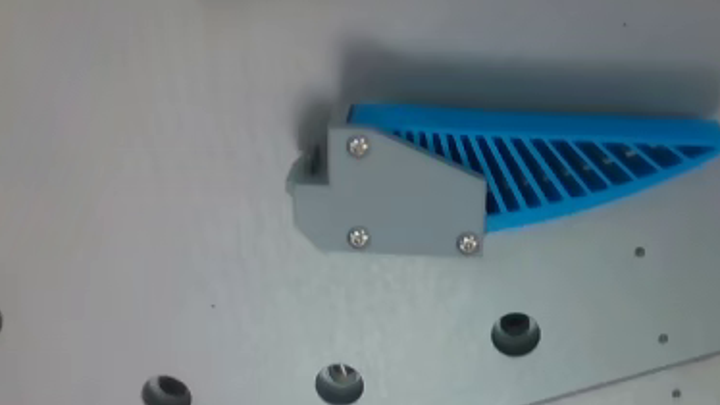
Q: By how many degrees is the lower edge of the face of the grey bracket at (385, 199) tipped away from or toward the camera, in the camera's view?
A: Away from the camera by 17 degrees
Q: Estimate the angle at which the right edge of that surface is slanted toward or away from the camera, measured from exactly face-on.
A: Toward the camera by 3 degrees
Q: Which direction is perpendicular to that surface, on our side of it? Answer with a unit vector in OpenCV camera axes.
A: [-0.06, 0.29, -0.96]
